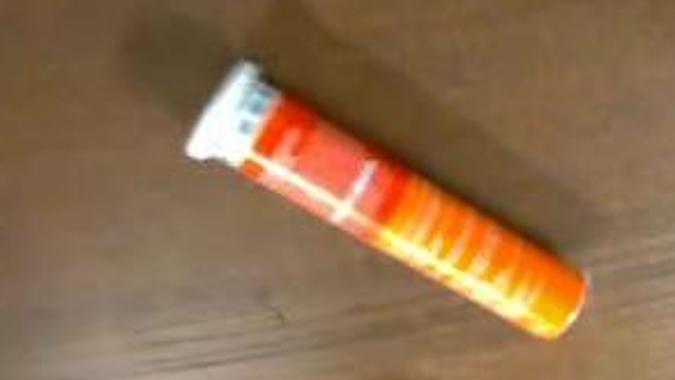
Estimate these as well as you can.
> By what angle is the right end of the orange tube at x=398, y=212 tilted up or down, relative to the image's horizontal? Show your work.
Ends: right x=578, y=312; left x=208, y=105
Result: 29° down
